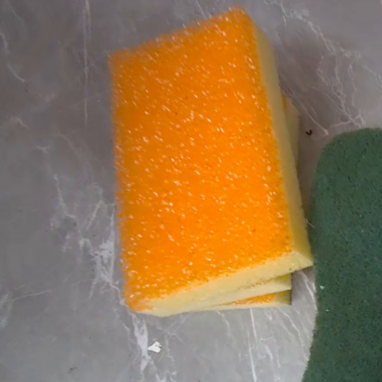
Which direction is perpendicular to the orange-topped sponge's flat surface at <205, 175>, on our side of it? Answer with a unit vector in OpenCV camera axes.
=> [-0.64, -0.40, -0.65]
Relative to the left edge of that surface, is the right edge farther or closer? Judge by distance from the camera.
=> closer
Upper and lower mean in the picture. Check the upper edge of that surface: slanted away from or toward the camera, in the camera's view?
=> away
